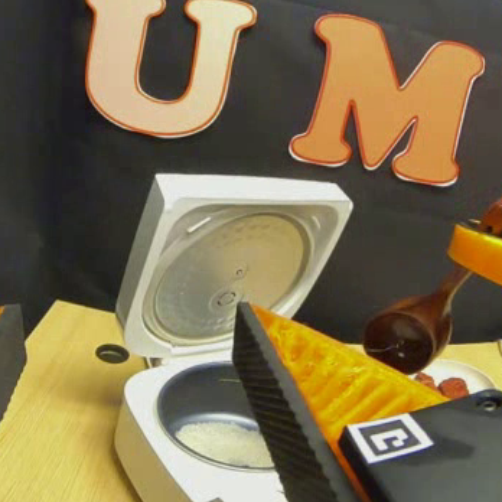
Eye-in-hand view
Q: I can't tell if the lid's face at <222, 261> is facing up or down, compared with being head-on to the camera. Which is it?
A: Down
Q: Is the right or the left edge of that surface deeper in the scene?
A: The right edge
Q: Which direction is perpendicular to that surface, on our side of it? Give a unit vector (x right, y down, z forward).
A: x=0.51, y=0.58, z=-0.64
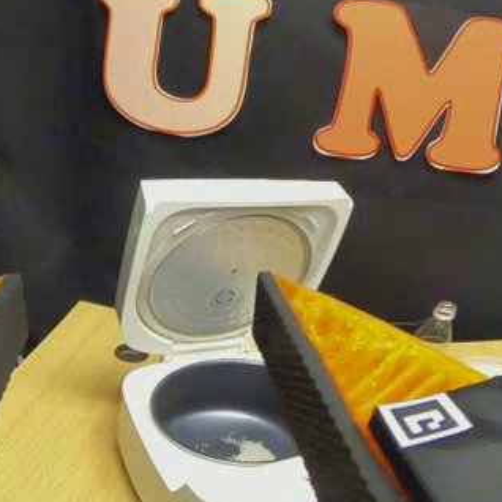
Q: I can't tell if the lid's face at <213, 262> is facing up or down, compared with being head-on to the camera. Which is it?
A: Down
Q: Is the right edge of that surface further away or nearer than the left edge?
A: Further away
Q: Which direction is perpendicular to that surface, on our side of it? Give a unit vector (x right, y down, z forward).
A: x=0.43, y=0.57, z=-0.70
